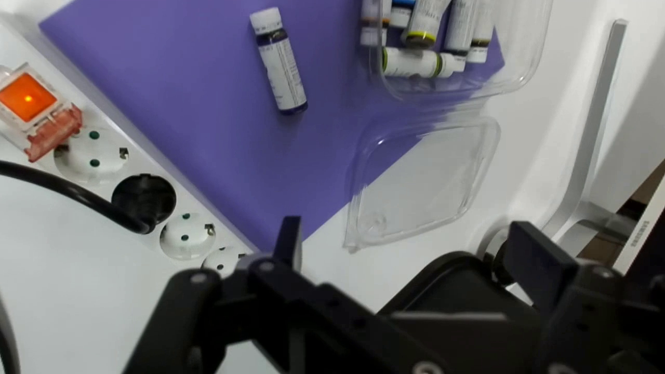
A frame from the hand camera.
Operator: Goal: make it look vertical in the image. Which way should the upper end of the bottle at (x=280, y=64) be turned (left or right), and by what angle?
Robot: Turn it right by 17 degrees
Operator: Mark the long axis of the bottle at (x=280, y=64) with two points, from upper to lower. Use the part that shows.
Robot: (x=263, y=10) and (x=295, y=114)
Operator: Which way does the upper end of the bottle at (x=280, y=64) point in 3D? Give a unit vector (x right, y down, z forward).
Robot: (-0.25, -0.87, -0.43)
